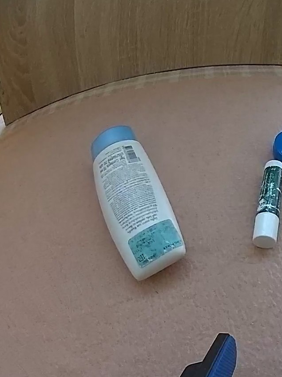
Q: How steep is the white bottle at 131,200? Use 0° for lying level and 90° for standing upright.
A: 5°
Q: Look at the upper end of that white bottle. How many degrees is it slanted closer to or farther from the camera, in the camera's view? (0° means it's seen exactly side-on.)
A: Farther from the camera by 44°
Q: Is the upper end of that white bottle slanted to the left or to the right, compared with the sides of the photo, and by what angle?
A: To the left by 22°
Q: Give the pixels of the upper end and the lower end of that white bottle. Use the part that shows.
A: 107,129 and 162,269
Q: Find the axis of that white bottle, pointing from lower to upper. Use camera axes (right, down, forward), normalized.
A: x=-0.32, y=-0.67, z=0.67
